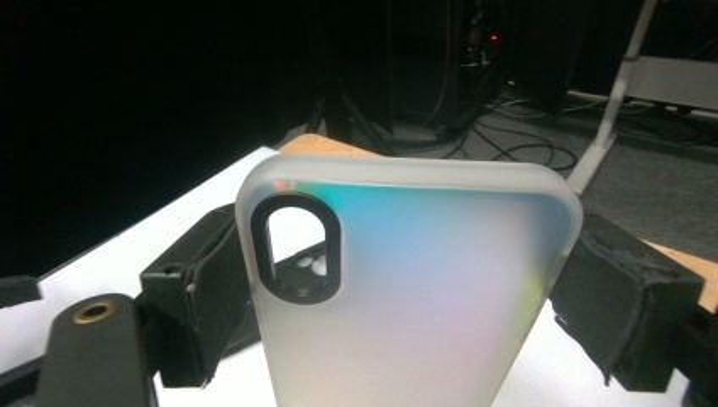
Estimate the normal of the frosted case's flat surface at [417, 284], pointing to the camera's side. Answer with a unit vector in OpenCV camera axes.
[-0.03, 0.50, -0.86]
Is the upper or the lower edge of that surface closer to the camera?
upper
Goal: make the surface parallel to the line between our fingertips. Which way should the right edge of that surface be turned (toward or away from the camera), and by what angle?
turn it 2° away from the camera
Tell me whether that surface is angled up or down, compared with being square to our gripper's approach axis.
down
